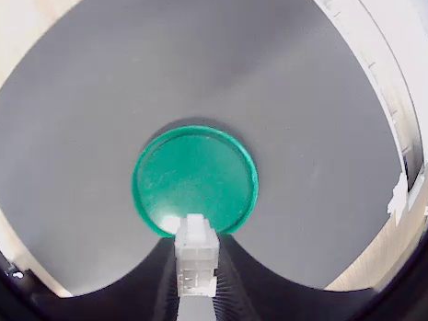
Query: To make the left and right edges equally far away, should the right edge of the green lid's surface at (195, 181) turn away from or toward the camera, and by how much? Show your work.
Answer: Normal (right, down, forward): [0.12, 0.11, -0.99]
Result: Turn it 3° toward the camera.
